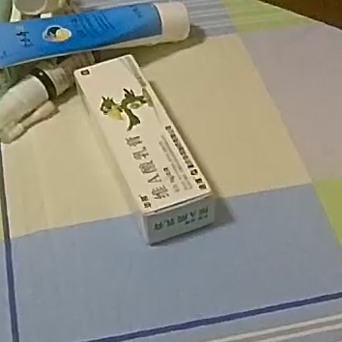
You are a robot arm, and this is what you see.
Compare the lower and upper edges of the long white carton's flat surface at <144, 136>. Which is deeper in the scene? Upper
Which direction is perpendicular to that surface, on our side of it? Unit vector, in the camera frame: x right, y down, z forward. [-0.03, -0.67, -0.74]
